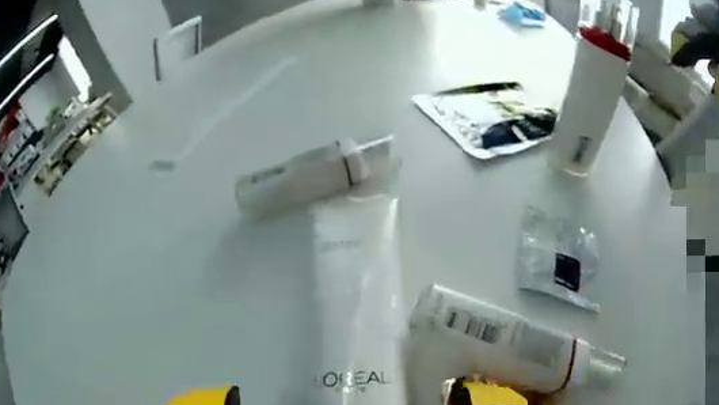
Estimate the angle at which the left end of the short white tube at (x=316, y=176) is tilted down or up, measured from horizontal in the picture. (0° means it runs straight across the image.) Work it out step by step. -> Ends: left (x=237, y=204); right (x=397, y=153)
Result: down by 18 degrees
